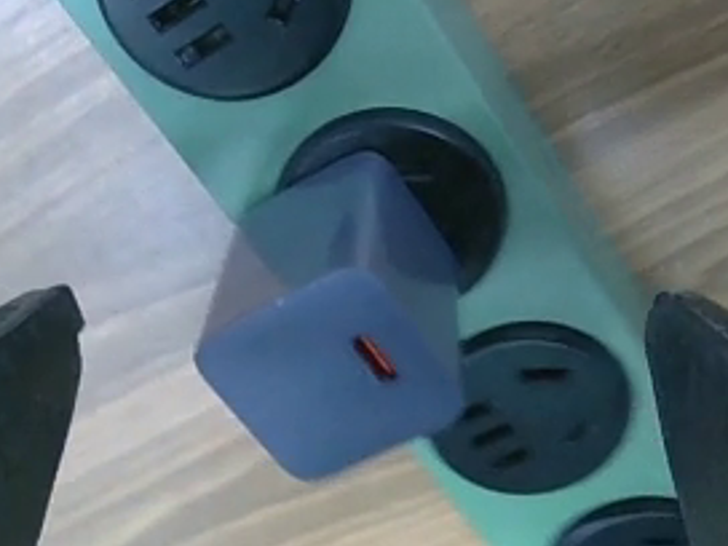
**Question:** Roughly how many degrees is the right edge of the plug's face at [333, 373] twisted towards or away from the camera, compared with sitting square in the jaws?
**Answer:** Away by 1 degree.

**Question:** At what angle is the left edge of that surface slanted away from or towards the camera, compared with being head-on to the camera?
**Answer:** Away by 3 degrees.

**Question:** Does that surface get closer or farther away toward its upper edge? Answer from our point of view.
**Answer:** Closer.

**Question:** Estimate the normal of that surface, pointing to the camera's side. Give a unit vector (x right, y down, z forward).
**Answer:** [-0.02, 0.53, -0.85]

